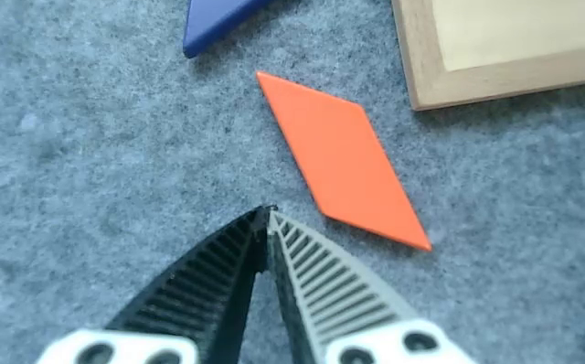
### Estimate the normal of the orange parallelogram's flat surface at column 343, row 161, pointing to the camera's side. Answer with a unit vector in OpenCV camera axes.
[-0.03, 0.01, -1.00]

